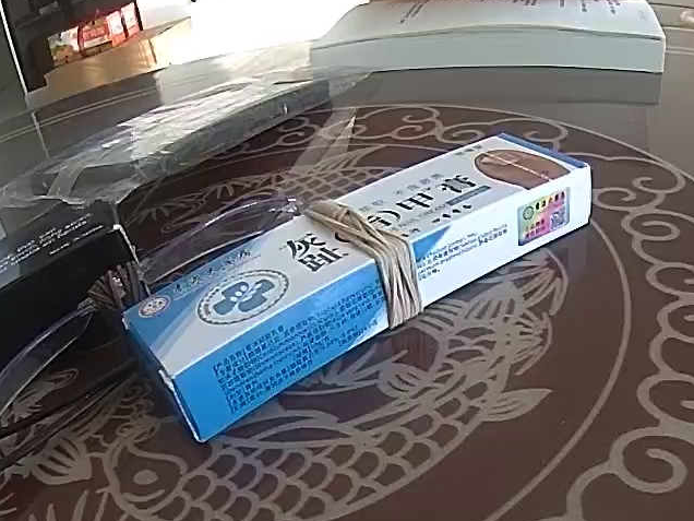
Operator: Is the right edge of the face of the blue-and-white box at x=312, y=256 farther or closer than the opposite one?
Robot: Closer.
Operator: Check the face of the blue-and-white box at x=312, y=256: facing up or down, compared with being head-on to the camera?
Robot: Up.
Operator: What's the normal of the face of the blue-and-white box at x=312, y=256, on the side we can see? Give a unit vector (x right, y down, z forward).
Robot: (-0.18, -0.84, -0.51)
